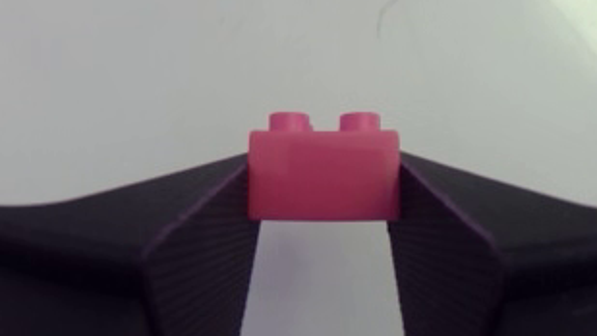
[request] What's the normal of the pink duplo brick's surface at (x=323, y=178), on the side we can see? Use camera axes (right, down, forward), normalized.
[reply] x=-0.10, y=0.14, z=-0.99
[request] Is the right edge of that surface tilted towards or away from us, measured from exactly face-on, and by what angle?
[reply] 2° towards
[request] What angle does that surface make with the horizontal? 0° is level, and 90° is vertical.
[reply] 16°
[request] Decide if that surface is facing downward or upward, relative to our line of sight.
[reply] down
